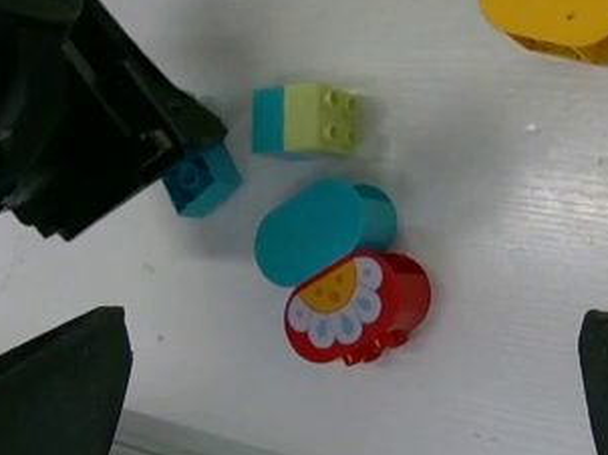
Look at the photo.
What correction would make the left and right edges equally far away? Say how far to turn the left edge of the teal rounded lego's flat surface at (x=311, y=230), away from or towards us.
turn it 34 degrees towards us
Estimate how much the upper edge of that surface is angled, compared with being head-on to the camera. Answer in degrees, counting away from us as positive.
5
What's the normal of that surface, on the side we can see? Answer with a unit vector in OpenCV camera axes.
(-0.57, -0.07, -0.82)
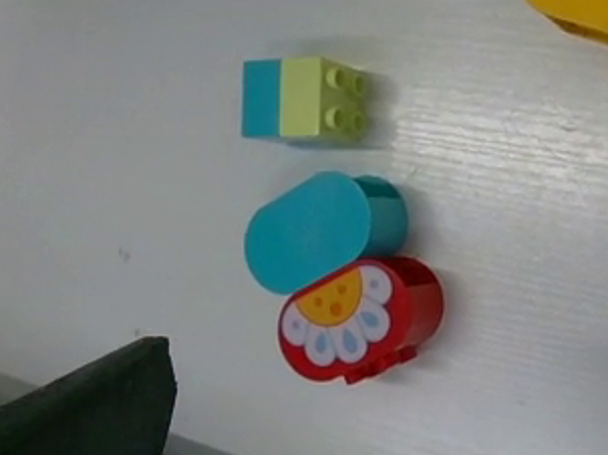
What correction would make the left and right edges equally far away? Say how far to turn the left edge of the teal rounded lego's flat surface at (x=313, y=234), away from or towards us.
turn it 33 degrees towards us
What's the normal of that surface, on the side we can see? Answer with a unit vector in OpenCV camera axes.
(-0.56, 0.00, -0.83)
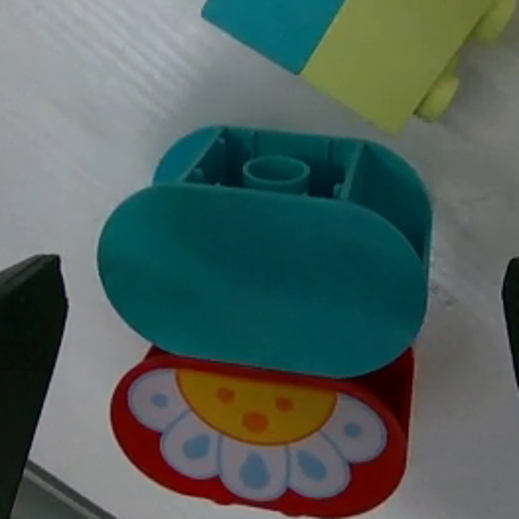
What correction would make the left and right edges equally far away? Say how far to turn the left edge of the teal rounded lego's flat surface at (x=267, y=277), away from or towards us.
turn it 14 degrees towards us
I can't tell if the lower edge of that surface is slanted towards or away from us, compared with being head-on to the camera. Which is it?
away
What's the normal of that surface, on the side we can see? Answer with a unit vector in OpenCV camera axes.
(-0.22, 0.42, -0.88)
